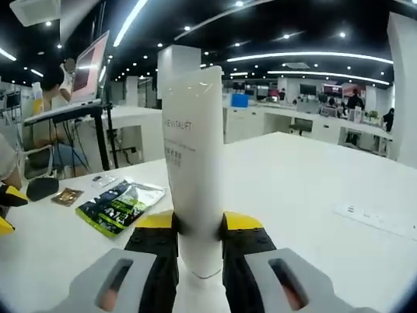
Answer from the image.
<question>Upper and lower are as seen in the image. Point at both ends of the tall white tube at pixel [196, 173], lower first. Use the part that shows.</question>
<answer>[202, 278] and [191, 66]</answer>
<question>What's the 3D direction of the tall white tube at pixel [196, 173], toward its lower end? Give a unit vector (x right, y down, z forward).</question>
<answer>(0.03, 0.95, 0.31)</answer>
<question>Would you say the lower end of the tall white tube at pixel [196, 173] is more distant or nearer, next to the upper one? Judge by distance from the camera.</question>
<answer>more distant</answer>
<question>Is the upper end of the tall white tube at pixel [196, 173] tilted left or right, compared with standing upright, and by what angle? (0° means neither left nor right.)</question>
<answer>left by 3°</answer>
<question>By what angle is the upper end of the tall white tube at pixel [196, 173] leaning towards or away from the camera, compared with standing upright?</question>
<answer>away by 3°</answer>
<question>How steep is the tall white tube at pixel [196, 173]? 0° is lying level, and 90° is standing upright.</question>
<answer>86°</answer>
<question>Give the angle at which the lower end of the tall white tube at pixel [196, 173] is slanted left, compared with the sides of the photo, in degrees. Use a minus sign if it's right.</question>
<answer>-3</answer>
